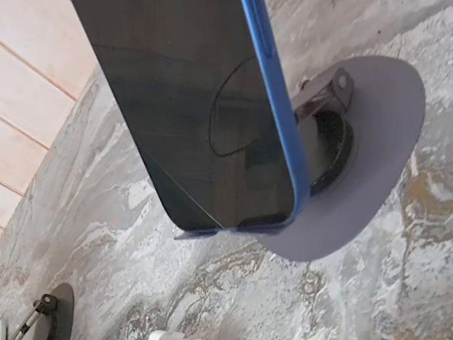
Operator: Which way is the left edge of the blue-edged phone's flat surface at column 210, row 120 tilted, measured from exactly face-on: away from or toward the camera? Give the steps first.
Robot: Normal (right, down, forward): (-0.64, 0.39, -0.66)
Result: away
